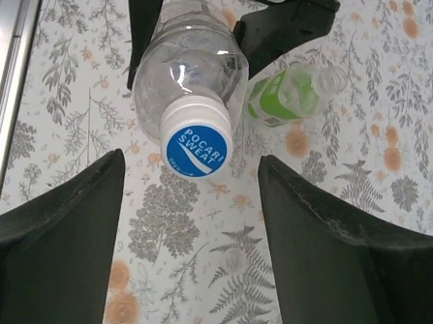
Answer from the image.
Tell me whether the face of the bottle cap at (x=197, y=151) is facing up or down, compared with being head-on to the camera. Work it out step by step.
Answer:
Normal (right, down, forward): [0.16, 0.54, -0.83]
Result: down
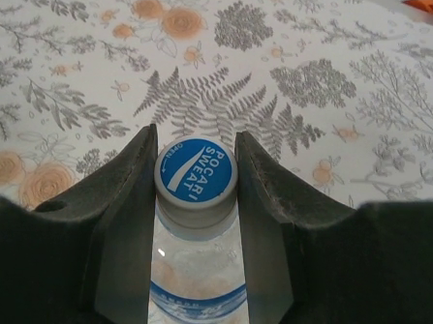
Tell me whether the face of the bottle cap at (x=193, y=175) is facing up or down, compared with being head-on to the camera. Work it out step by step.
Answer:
Normal (right, down, forward): [0.04, -0.48, -0.88]
Result: up
